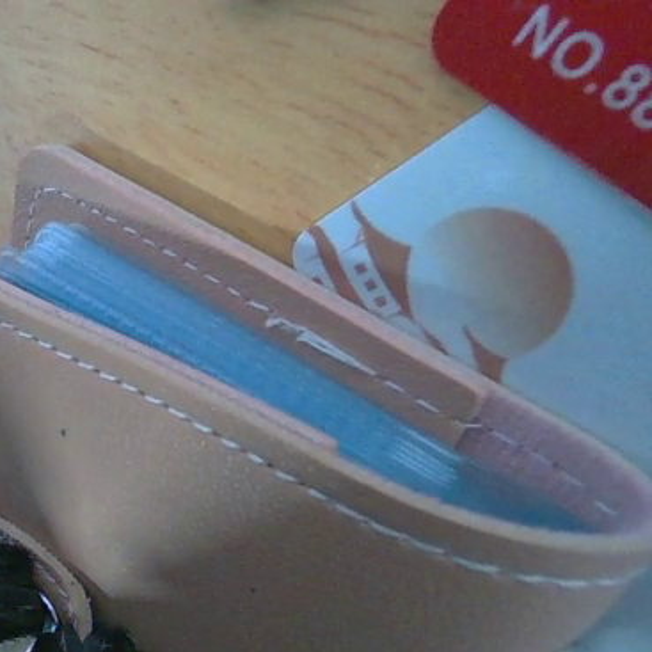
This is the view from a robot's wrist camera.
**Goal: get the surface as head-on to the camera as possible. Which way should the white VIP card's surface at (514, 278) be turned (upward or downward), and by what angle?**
turn it 13° upward

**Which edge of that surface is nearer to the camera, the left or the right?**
the right edge

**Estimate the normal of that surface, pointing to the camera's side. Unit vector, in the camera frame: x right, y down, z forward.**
x=-0.45, y=0.26, z=-0.85

